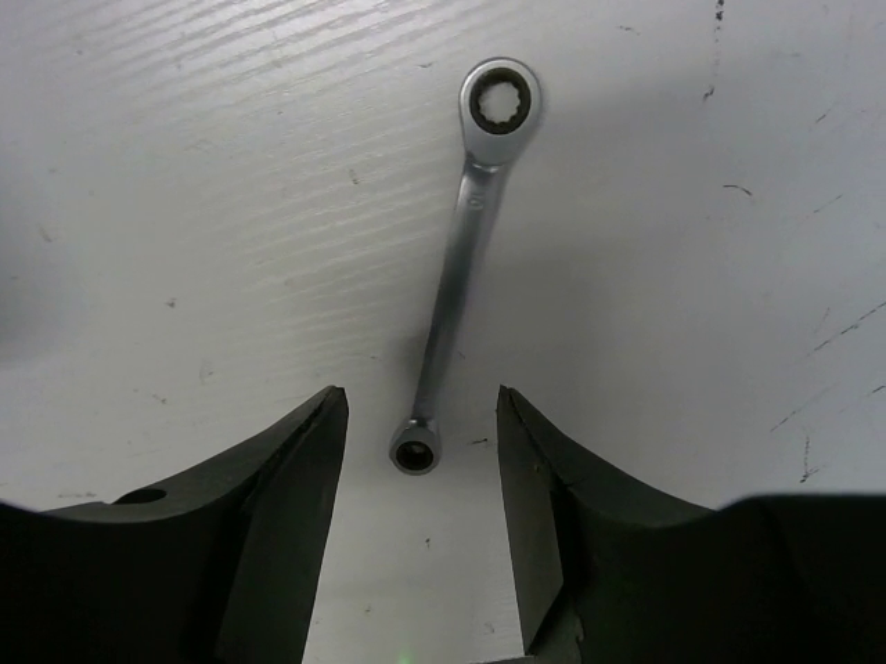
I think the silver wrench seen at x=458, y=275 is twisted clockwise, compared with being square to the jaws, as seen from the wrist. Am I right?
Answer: Yes.
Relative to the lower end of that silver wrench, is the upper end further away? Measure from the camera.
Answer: No.
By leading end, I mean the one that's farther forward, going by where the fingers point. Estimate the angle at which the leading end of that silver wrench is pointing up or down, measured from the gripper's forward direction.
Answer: 67° up.
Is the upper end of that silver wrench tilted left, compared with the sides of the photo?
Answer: No.
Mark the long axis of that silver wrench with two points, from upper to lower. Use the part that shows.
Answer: x=514, y=60 and x=407, y=473
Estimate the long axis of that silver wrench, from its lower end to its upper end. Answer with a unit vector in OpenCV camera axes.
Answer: [0.22, -0.87, -0.44]
